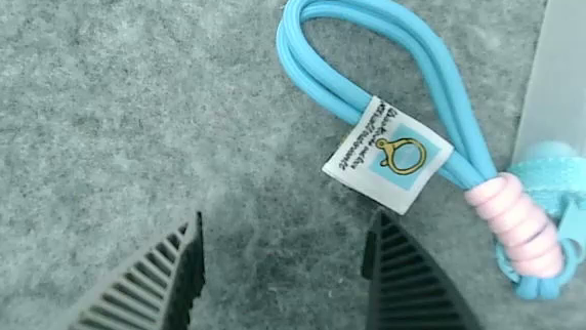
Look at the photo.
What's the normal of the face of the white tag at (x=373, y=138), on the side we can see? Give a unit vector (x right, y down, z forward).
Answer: x=-0.04, y=0.08, z=-1.00
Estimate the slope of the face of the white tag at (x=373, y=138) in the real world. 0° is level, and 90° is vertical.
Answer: 18 degrees
